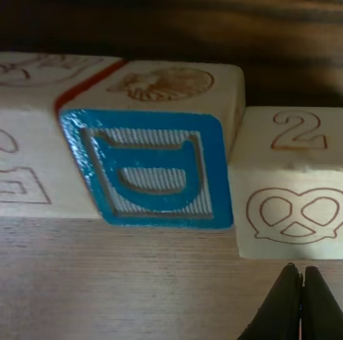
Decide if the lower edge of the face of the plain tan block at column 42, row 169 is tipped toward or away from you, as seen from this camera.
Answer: Away from me.
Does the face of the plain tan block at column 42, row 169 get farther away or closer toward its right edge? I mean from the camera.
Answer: Closer.
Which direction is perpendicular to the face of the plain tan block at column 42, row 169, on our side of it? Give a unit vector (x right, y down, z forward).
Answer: [-0.27, 0.56, -0.78]
